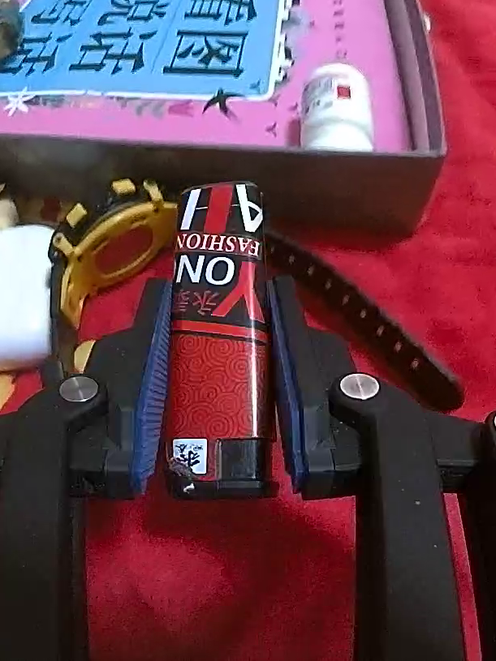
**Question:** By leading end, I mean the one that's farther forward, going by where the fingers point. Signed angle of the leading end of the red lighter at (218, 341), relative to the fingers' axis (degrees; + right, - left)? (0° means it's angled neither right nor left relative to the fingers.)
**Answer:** 1

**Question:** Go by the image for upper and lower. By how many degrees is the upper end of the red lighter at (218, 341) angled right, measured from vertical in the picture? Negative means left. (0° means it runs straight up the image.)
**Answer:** 2

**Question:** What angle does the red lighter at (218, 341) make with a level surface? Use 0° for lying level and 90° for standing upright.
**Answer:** 3 degrees.

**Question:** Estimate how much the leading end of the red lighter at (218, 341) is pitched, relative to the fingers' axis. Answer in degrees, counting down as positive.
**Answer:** -32

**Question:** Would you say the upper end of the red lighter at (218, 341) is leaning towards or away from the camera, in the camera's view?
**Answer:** Away.

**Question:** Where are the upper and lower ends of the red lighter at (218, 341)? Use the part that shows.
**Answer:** (222, 182) and (214, 498)

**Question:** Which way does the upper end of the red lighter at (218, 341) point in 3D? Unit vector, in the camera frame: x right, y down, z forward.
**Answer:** (-0.01, -0.91, 0.41)

